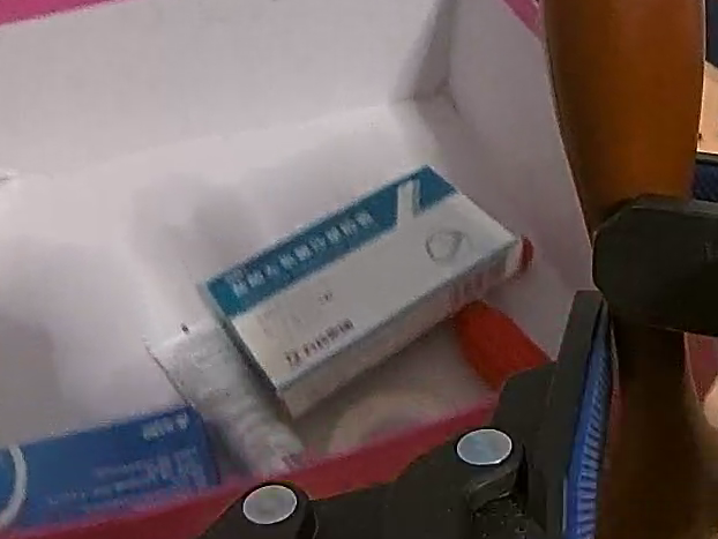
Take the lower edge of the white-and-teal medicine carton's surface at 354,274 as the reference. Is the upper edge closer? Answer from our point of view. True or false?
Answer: False.
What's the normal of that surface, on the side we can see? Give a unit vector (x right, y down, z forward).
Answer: x=-0.13, y=-0.66, z=-0.74
